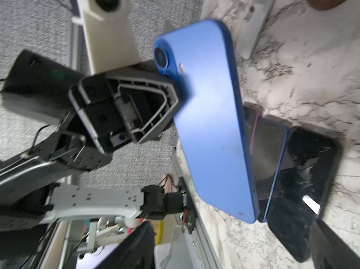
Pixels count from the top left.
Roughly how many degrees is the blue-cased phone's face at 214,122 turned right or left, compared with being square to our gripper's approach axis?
37 degrees left.
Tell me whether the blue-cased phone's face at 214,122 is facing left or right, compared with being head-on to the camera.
Left.
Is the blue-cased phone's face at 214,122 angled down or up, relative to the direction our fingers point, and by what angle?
4 degrees down.
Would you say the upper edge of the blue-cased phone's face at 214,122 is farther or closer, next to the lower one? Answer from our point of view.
Closer.
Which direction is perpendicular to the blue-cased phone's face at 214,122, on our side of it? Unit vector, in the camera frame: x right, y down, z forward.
(-0.75, 0.43, -0.51)
